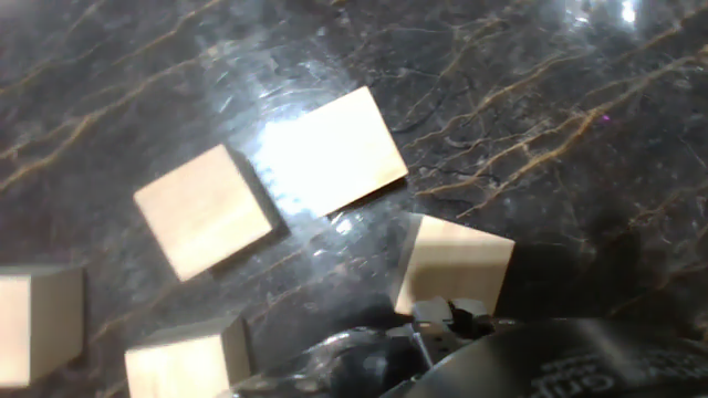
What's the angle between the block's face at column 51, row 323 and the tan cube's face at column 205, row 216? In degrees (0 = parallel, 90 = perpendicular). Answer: 76°
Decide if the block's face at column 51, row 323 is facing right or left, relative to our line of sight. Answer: right
